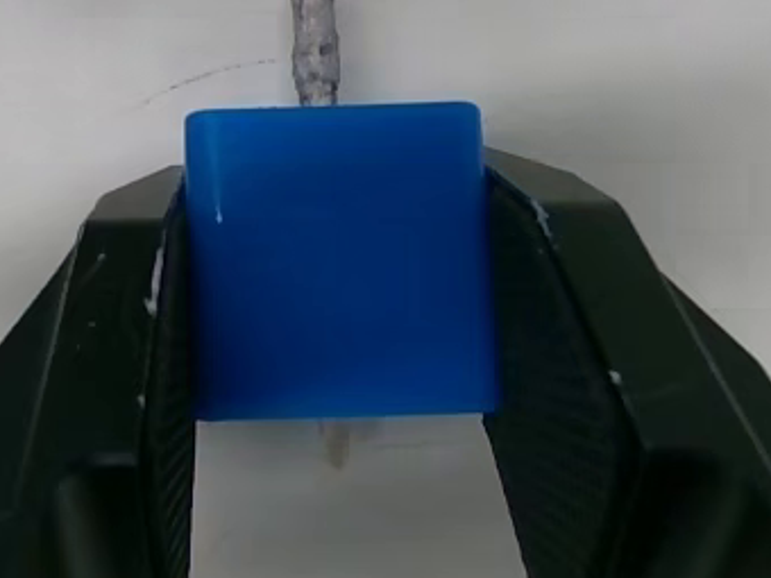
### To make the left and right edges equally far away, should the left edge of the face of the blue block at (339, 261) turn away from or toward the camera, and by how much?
turn it 6° away from the camera

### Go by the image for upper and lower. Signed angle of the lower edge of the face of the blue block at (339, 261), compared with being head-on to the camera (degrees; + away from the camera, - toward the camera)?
1

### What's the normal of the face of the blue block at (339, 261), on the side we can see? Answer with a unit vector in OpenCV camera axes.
x=0.16, y=0.05, z=-0.99

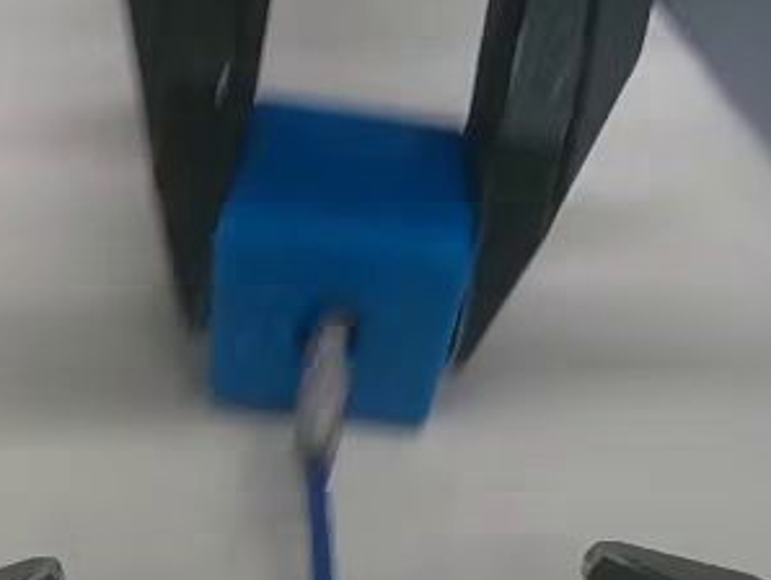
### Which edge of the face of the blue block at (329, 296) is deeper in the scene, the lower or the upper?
the lower edge

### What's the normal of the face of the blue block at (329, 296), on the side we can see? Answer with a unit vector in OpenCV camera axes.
x=-0.04, y=0.50, z=-0.86

